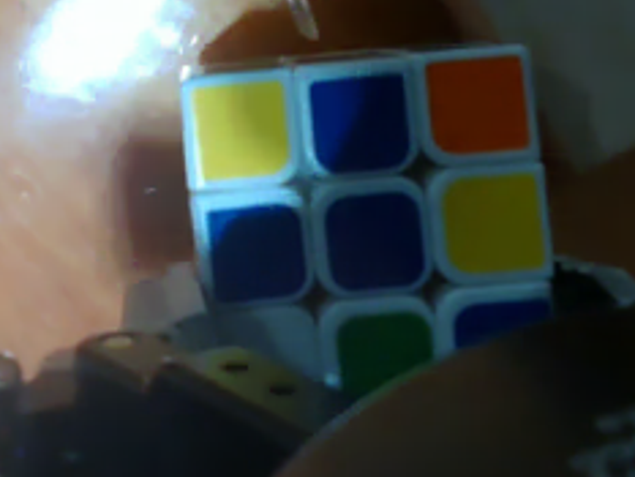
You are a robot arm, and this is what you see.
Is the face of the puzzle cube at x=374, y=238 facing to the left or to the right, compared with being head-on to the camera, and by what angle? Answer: right by 9°
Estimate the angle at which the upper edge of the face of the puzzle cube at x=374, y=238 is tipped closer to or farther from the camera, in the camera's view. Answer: closer by 4°
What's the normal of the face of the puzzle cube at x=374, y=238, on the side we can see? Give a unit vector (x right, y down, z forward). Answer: [0.11, 0.07, -0.99]
